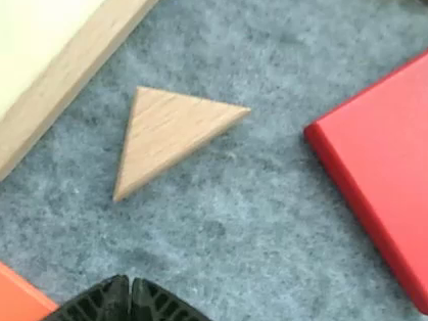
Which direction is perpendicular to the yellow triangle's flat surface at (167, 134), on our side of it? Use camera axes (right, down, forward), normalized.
x=0.20, y=-0.21, z=-0.96
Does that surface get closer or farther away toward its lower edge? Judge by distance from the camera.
closer
